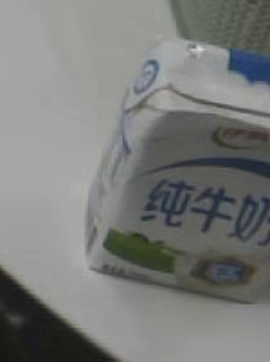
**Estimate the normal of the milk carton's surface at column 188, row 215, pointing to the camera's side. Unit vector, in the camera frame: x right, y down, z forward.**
x=0.05, y=0.75, z=-0.66

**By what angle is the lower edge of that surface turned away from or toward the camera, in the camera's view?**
away by 51 degrees

